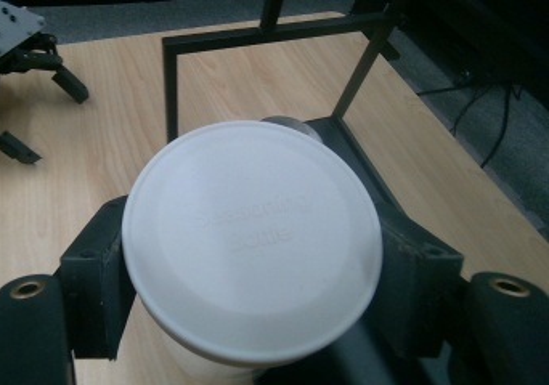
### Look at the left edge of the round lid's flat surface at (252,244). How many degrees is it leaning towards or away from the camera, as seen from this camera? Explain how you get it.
Normal (right, down, forward): [0.18, -0.47, -0.86]
Result: 8 degrees towards

